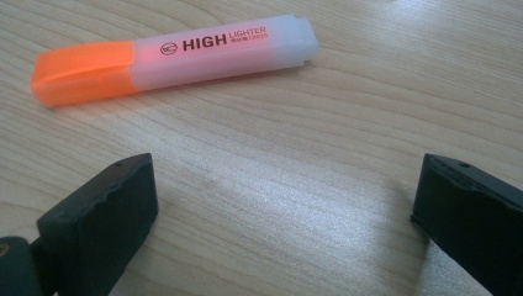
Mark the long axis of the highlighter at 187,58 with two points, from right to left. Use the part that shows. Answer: 317,37 and 30,84
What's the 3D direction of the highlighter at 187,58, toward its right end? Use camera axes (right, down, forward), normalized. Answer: x=0.98, y=-0.19, z=0.08
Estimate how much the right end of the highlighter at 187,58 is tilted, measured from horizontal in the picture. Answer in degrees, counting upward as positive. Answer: 9
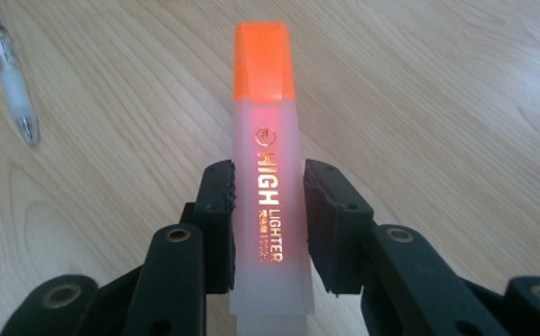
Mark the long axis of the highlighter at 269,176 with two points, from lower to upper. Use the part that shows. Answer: 272,335 and 266,21
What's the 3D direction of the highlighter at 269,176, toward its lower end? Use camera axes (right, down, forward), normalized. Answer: x=0.02, y=0.95, z=-0.31
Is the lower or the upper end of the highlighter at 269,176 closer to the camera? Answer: The lower end.
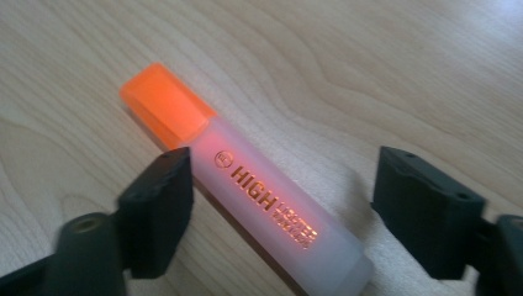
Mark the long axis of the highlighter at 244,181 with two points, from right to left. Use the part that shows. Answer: 359,291 and 135,74
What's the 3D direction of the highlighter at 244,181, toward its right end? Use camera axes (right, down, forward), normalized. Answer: x=0.72, y=0.65, z=-0.26
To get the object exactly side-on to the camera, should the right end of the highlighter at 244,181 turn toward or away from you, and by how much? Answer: Turn it away from me by 17 deg.
